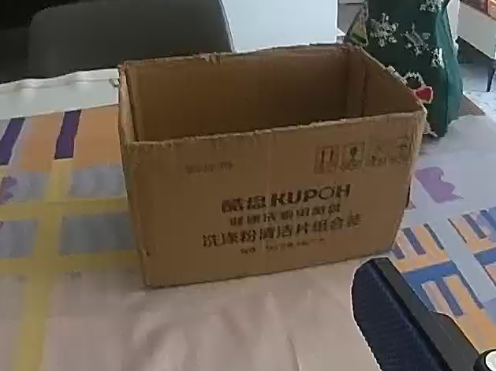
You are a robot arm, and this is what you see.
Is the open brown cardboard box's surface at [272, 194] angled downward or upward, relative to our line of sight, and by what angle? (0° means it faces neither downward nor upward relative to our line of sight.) 40° down
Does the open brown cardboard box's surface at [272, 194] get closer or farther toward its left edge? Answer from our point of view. closer
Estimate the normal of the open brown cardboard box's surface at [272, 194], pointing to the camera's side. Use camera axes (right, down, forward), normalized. (0.20, 0.61, -0.77)
